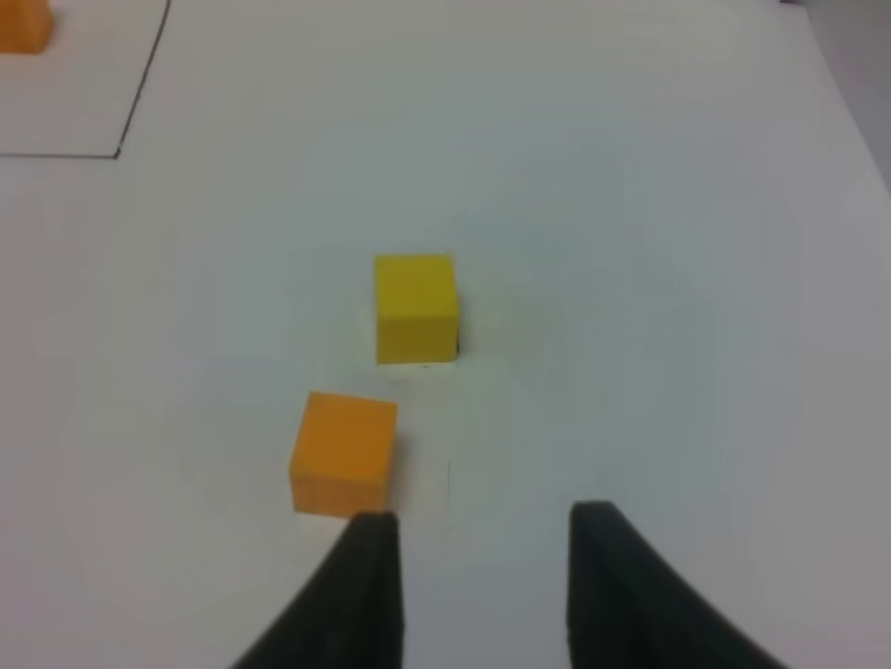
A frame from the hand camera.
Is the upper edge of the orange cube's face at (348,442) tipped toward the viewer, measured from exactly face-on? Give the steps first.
Normal (right, down, forward): [0.07, -0.62, -0.78]
Result: no
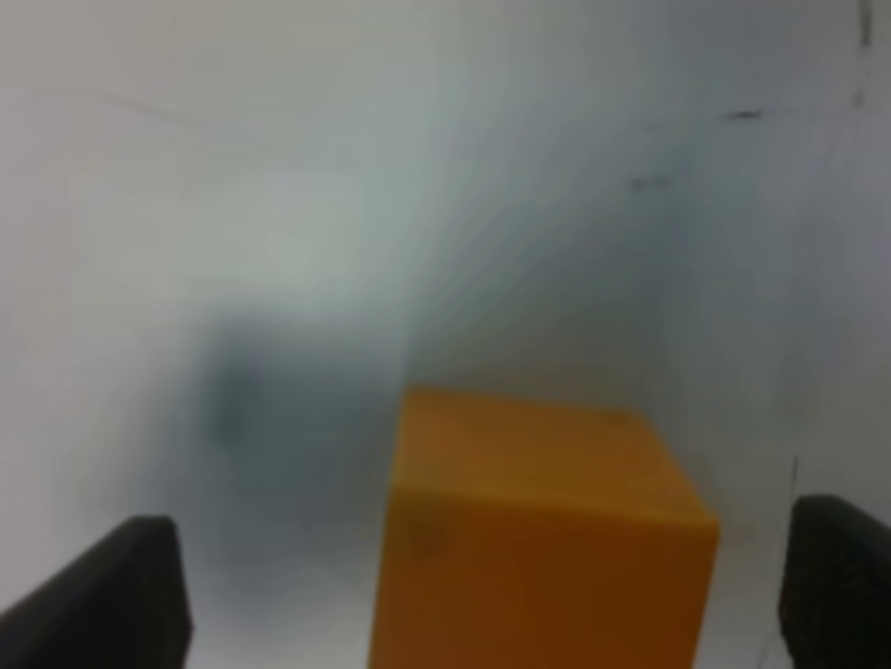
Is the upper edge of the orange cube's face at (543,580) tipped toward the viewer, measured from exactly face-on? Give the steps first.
Normal (right, down, forward): [0.02, 0.22, -0.98]
Result: yes
